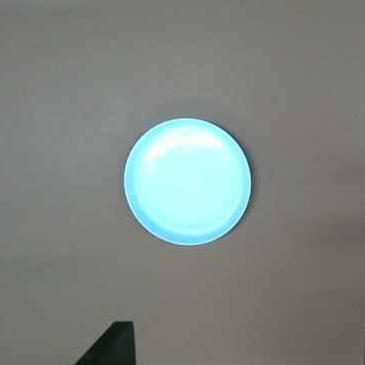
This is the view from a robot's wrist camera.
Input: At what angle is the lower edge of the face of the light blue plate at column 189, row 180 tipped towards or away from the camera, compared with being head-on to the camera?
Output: 6 degrees away from the camera
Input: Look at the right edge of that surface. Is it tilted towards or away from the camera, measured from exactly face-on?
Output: towards the camera
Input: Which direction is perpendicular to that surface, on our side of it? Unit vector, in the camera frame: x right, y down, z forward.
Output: (-0.24, 0.11, -0.96)
